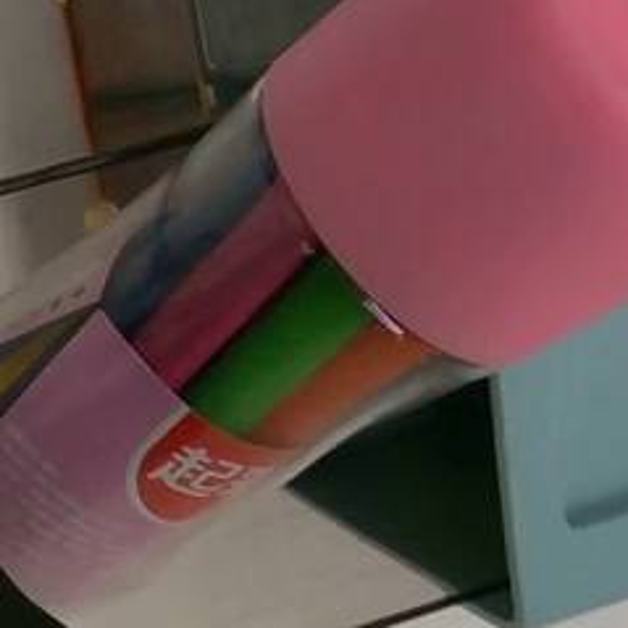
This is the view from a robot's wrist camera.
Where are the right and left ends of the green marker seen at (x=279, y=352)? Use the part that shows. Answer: (x=355, y=277) and (x=208, y=422)
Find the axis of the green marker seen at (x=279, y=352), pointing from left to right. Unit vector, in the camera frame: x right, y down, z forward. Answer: [0.59, -0.63, -0.50]
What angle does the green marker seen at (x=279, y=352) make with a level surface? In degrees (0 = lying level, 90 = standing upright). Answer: 39°.
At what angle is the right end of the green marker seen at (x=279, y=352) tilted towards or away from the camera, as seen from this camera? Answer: 33° towards.
